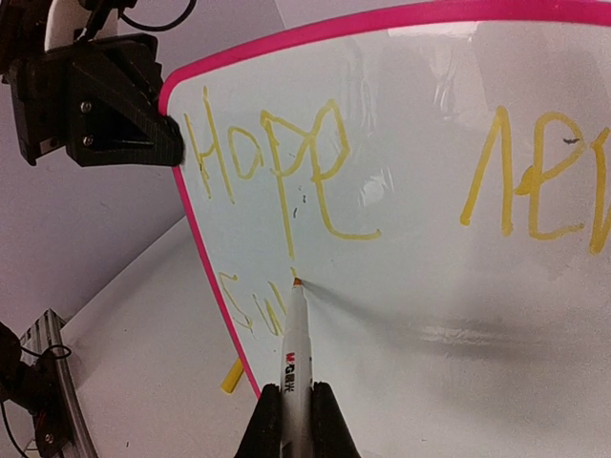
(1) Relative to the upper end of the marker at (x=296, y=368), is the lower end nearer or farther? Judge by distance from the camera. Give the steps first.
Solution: Ends: lower (x=296, y=457); upper (x=297, y=279)
Axis, upper to lower (right, down, forward): x=0.02, y=0.41, z=-0.91
Result: Nearer.
